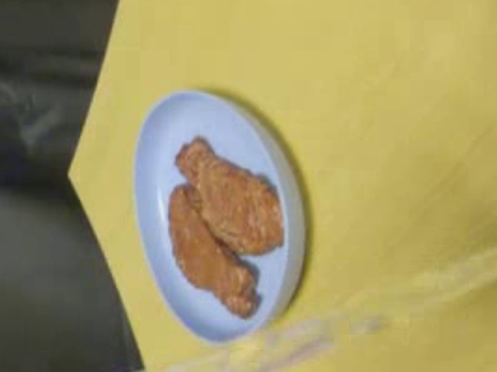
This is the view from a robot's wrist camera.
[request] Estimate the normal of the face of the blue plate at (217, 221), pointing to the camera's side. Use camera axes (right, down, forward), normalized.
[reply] [-0.79, 0.01, -0.62]
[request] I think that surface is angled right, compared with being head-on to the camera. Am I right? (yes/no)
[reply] No.
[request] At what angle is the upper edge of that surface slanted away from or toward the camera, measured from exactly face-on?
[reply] Toward by 4°.
